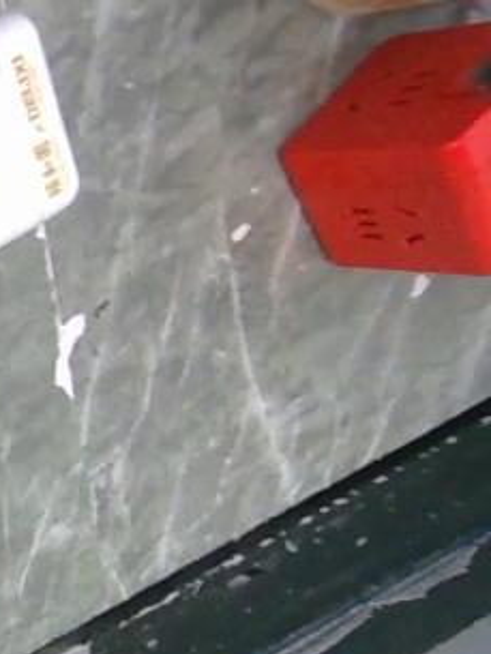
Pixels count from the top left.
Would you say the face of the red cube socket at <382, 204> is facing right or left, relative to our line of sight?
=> left
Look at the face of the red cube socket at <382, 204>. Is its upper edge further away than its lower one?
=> no
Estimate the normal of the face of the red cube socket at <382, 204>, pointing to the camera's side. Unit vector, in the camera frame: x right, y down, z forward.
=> (-0.57, 0.67, -0.47)
